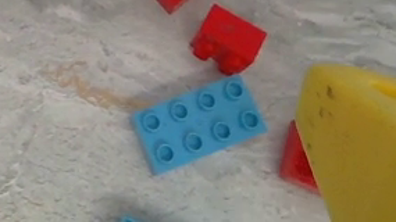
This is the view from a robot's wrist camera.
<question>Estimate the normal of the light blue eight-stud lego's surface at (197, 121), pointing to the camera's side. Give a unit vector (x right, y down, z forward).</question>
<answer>[0.20, -0.14, -0.97]</answer>
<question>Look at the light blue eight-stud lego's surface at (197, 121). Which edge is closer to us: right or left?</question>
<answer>The left edge</answer>
